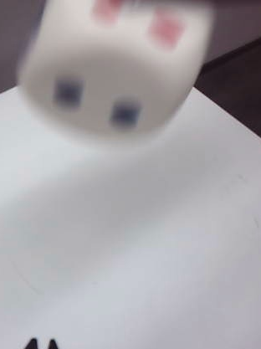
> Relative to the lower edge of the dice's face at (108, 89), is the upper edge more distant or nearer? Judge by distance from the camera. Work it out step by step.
Normal (right, down, forward): (-0.15, 0.83, -0.54)
Result: Nearer
